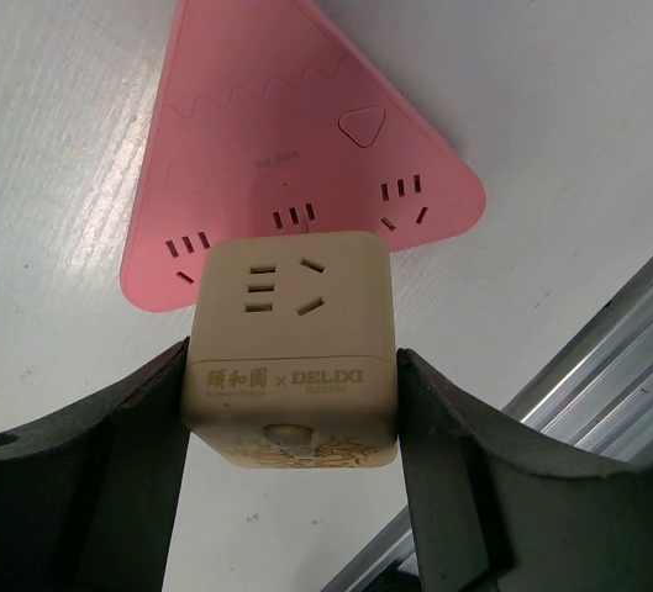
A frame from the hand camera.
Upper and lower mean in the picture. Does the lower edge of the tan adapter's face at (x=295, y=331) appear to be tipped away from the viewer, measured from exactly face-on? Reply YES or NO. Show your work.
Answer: Normal (right, down, forward): (-0.11, -0.55, -0.83)
Result: NO
